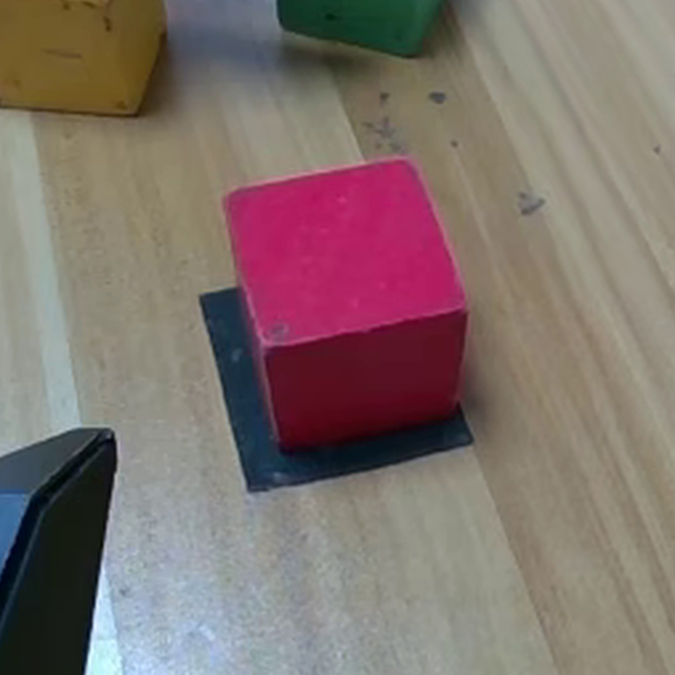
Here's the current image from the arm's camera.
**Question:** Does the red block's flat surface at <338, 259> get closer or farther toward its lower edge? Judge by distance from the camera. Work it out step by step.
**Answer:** Normal (right, down, forward): (-0.03, -0.57, -0.82)
Result: Closer.

